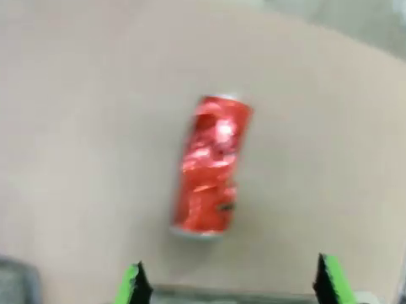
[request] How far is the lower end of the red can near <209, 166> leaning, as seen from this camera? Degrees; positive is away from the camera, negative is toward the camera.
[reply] -1
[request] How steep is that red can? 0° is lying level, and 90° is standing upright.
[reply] 2 degrees
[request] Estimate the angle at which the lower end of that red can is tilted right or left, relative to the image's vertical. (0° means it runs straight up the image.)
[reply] 11 degrees left
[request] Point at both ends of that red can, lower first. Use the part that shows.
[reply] <196, 238> and <223, 93>
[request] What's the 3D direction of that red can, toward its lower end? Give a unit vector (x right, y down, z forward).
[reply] [-0.19, 0.98, -0.05]
